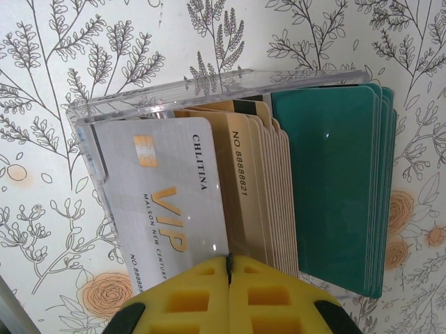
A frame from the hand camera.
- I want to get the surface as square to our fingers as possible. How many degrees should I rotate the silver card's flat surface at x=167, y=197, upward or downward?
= turn it down by 5 deg
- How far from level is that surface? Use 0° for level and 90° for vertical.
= 30 deg
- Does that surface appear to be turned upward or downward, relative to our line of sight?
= down
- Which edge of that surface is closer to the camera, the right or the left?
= right
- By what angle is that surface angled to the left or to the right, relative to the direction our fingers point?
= left by 20 deg
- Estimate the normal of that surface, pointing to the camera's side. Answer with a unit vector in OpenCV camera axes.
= [-0.34, 0.33, -0.88]
